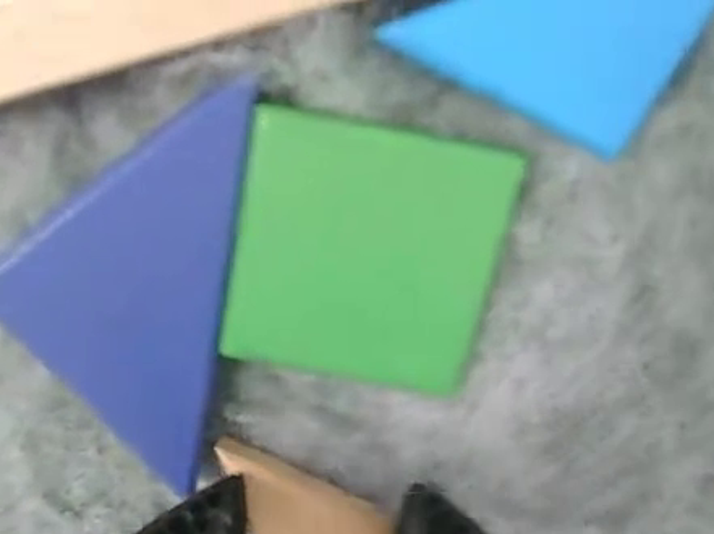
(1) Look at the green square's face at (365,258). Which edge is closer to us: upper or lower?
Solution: upper
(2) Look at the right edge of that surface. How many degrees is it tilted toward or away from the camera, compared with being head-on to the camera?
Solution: 4 deg away
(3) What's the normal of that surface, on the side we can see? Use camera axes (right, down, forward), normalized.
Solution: x=0.05, y=0.30, z=-0.95
